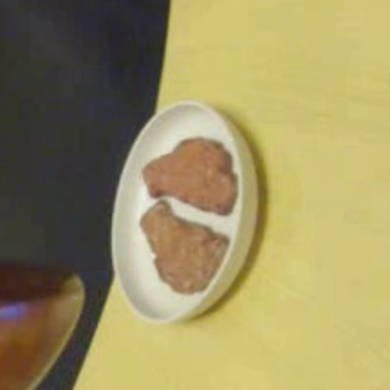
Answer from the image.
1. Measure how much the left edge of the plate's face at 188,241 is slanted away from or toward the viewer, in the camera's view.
away from the viewer by 51°
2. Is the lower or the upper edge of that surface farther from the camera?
the upper edge
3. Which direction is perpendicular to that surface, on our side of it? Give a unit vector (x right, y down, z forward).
[-0.77, -0.18, -0.62]
